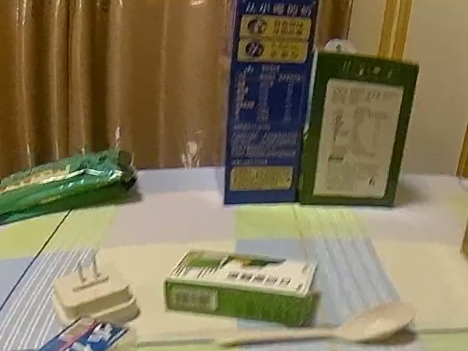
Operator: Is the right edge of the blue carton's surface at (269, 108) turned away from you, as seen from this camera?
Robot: Yes.
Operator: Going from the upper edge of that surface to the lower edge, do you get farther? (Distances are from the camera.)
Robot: Yes.
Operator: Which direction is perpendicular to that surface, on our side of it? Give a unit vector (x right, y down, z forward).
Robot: x=0.10, y=0.28, z=-0.95
